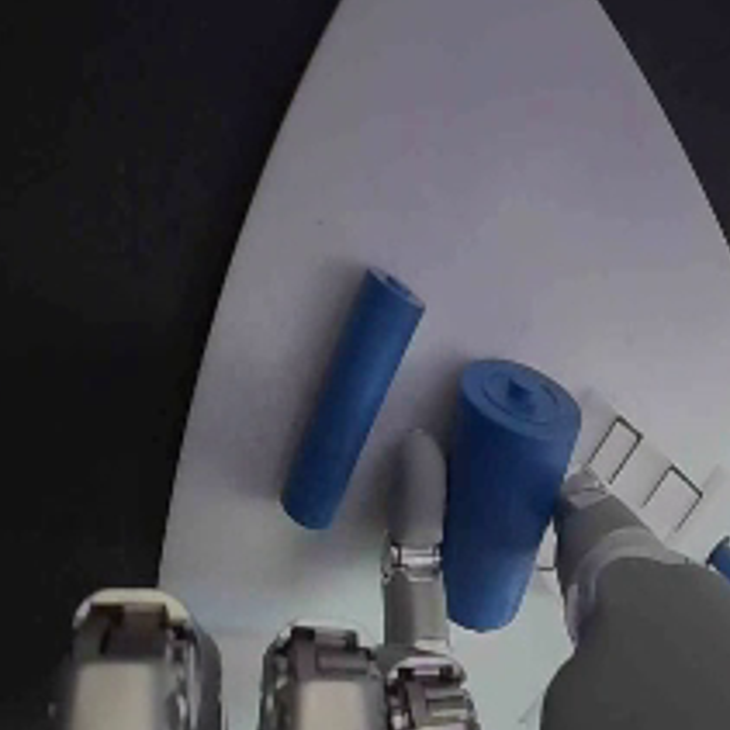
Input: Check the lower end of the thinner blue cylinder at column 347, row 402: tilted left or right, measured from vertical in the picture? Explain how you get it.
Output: Ends: lower column 303, row 525; upper column 396, row 280
Result: Left
